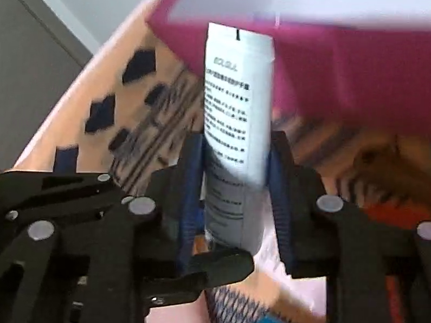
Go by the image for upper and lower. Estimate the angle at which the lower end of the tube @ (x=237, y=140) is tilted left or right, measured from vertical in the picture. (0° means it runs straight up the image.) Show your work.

Ends: lower (x=228, y=253); upper (x=244, y=25)
Result: left by 4°

